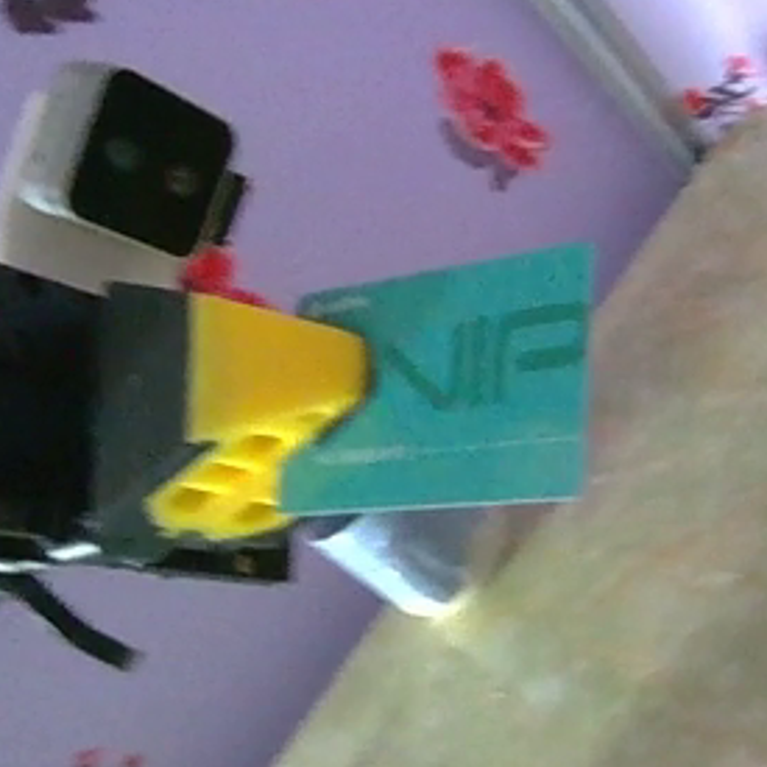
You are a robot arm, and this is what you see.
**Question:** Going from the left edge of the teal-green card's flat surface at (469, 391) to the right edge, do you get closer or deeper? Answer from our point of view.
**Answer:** closer

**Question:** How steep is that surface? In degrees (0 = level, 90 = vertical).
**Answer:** 33°

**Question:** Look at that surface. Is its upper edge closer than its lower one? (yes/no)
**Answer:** no

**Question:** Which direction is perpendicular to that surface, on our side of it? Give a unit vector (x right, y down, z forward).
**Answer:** x=-0.68, y=-0.23, z=-0.70

